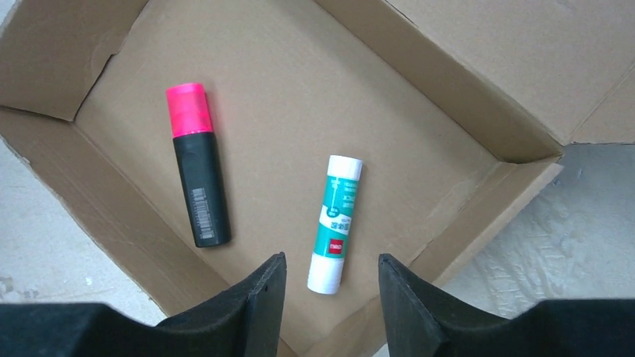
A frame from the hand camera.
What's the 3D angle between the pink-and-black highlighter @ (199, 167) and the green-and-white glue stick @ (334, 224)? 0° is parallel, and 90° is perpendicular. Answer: 21 deg.
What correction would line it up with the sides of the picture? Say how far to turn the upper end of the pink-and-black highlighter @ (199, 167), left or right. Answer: Turn it 12 deg right.
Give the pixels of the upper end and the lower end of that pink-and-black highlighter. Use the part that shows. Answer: (182, 83) and (216, 245)
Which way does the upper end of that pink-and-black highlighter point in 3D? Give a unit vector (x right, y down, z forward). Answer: (-0.18, -0.98, -0.01)
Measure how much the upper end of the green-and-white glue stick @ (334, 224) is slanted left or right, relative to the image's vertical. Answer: 11 deg right.
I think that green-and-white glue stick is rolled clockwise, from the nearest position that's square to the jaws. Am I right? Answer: Yes.
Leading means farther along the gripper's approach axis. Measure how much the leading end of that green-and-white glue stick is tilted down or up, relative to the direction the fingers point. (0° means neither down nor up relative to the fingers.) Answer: 46 deg up.
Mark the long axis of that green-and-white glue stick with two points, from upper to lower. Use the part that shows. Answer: (347, 157) and (320, 293)
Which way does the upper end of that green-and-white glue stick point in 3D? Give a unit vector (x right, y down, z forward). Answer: (0.19, -0.98, -0.02)
